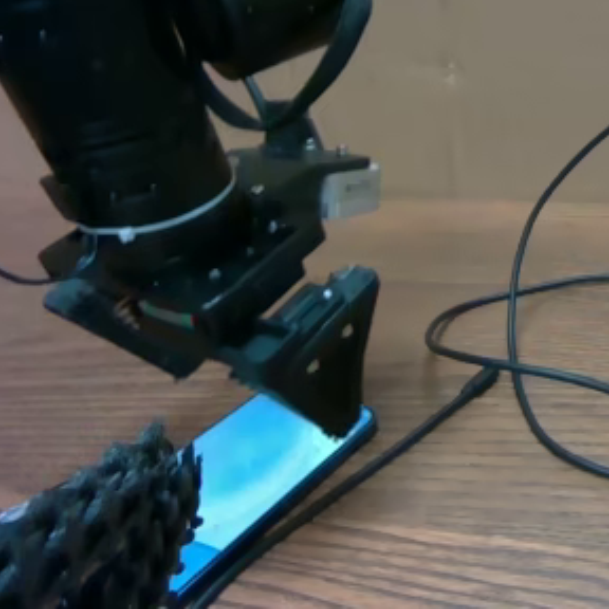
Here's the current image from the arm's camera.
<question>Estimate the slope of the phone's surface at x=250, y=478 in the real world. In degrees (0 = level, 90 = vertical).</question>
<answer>2 degrees</answer>
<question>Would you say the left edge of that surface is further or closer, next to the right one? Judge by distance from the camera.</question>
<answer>further</answer>
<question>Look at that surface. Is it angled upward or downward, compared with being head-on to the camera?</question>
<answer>up</answer>
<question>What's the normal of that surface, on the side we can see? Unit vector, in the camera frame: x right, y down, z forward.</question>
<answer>(-0.22, -0.84, -0.49)</answer>
